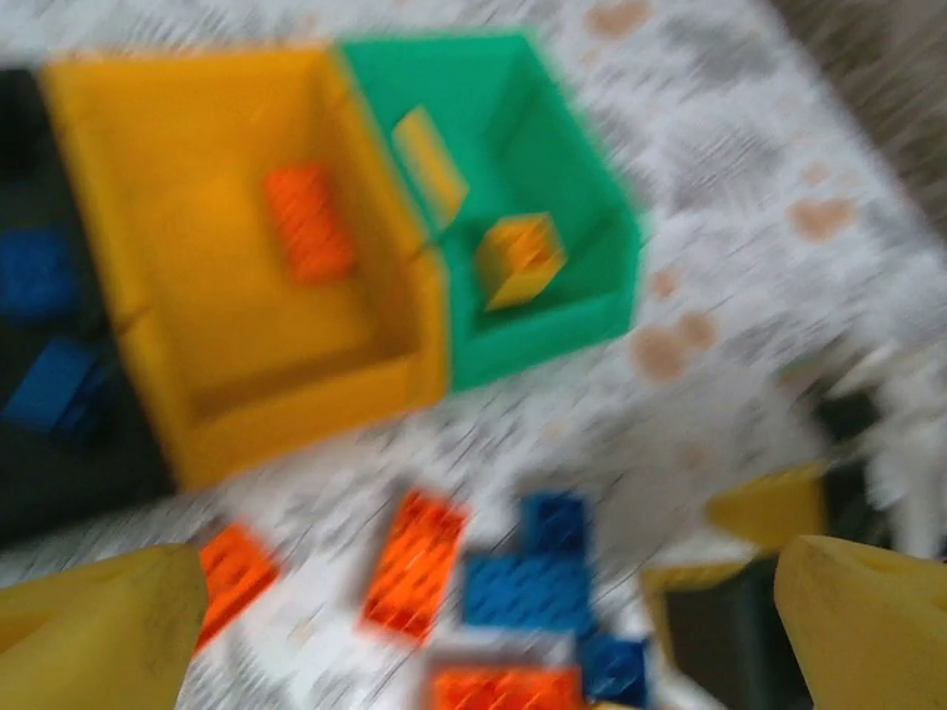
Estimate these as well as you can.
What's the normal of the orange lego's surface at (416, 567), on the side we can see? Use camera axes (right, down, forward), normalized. (0.27, -0.40, -0.87)
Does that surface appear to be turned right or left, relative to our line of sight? right
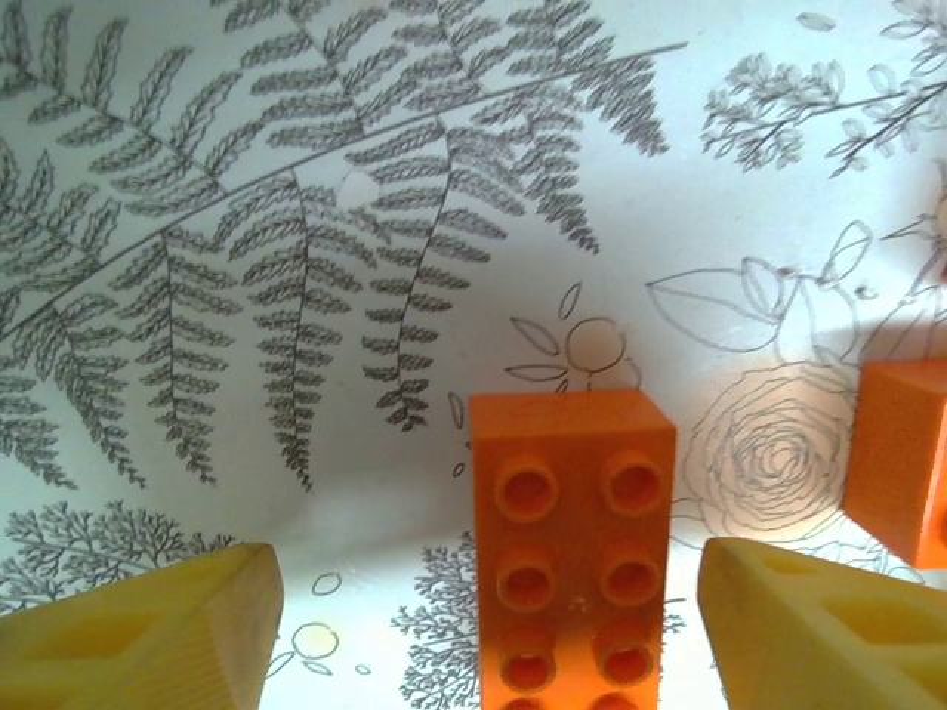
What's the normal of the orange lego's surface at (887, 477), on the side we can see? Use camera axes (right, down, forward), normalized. (-1.00, 0.06, -0.05)
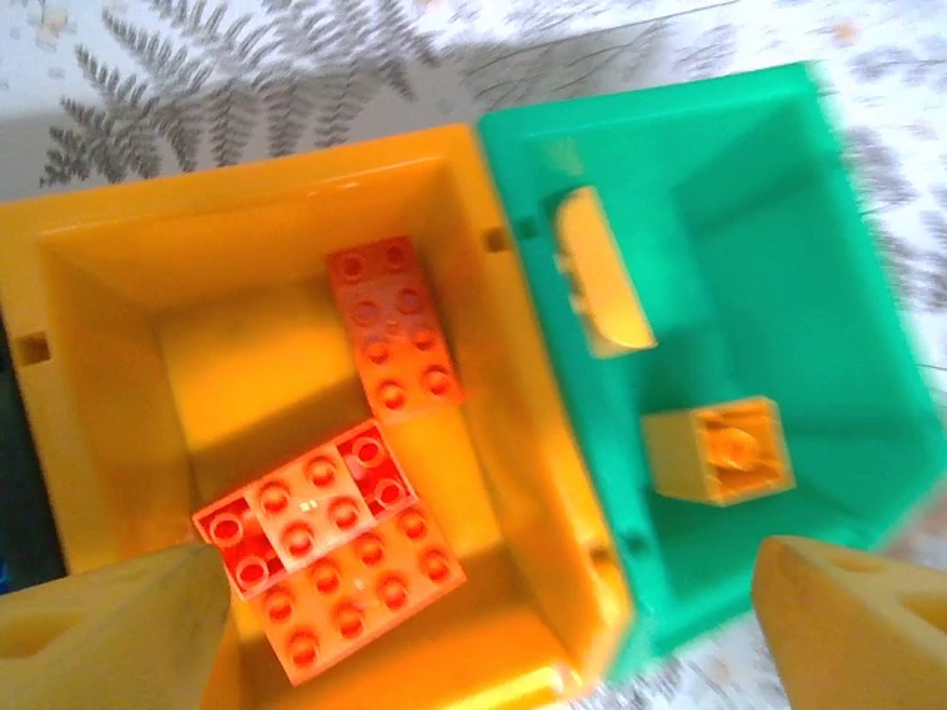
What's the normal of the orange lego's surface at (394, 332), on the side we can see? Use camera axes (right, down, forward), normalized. (0.19, -0.07, -0.98)
